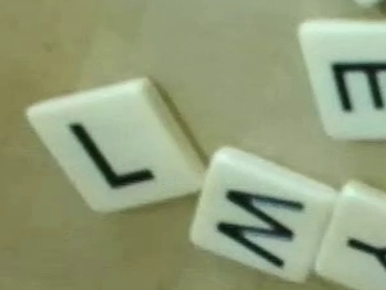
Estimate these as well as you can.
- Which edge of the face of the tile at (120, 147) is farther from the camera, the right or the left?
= The left edge
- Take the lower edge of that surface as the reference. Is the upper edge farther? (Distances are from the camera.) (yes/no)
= No
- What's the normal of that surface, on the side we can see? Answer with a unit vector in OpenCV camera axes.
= (-0.41, 0.41, -0.81)
